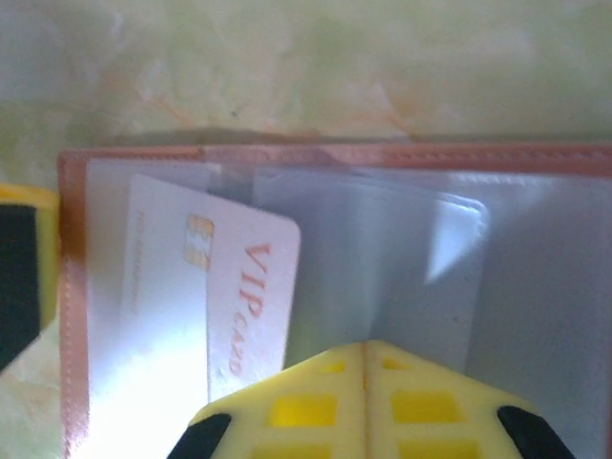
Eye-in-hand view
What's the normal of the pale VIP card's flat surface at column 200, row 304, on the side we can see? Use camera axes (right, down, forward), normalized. [-0.51, 0.13, -0.85]
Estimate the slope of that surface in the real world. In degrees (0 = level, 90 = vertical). 3°
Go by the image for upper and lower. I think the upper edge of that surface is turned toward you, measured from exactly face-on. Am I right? yes
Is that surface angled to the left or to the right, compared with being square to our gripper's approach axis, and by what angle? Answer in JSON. {"direction": "left", "degrees": 25}
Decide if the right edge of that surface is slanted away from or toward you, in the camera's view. toward
